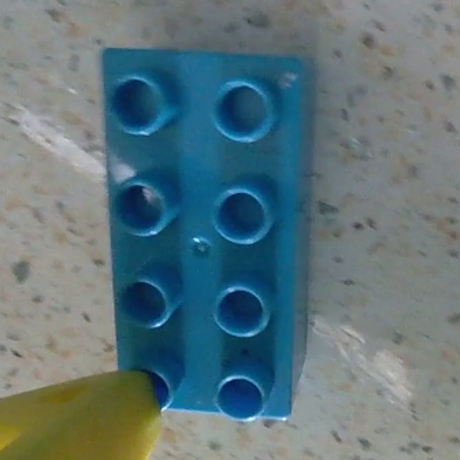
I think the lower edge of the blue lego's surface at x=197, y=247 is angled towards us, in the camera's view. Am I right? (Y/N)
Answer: N
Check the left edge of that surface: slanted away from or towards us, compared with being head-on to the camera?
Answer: Away from us.
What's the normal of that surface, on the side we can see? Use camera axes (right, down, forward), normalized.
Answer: [-0.23, 0.28, -0.93]
